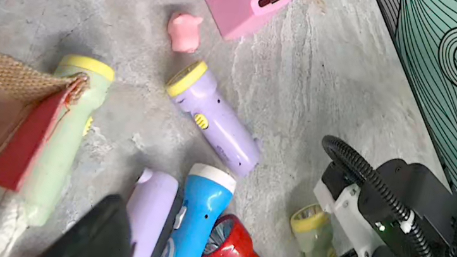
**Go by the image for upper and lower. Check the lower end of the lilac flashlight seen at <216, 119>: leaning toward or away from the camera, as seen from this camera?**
Away from the camera.

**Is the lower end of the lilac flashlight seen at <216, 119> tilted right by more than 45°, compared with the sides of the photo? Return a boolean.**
False

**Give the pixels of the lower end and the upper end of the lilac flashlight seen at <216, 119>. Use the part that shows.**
<251, 169> and <182, 69>

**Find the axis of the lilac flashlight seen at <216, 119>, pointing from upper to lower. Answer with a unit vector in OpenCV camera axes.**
x=0.58, y=0.74, z=0.34

